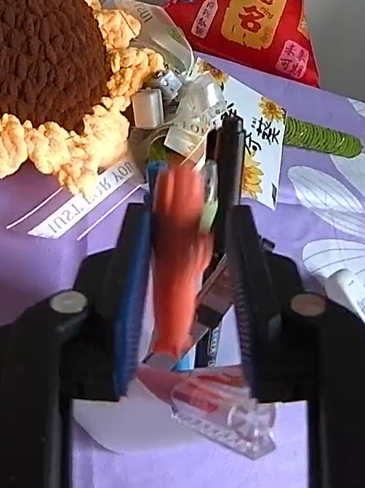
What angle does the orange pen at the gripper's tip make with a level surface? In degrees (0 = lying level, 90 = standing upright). 36 degrees.
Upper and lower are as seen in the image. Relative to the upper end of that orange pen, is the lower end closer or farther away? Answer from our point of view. Farther away.
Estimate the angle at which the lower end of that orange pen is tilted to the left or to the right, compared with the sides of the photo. 2 degrees left.
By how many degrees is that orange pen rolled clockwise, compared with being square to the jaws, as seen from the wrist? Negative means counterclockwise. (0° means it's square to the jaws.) 2
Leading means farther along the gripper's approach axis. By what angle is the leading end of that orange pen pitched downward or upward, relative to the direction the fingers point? 63 degrees up.
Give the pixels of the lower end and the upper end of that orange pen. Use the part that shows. 175,360 and 180,162
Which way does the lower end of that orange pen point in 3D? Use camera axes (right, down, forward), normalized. (-0.03, 0.99, 0.10)
